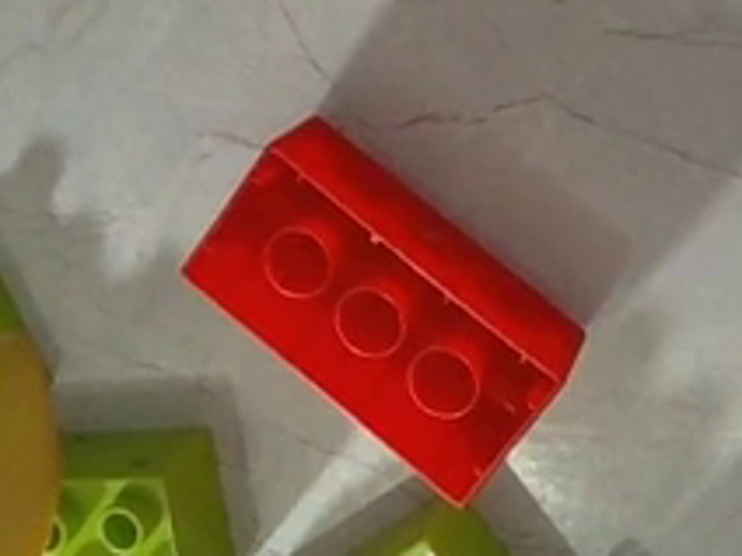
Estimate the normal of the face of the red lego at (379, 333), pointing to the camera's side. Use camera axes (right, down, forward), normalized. (-0.28, 0.30, -0.91)
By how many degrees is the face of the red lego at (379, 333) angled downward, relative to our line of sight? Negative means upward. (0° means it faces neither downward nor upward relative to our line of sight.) 20
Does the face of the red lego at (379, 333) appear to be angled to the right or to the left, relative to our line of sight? left
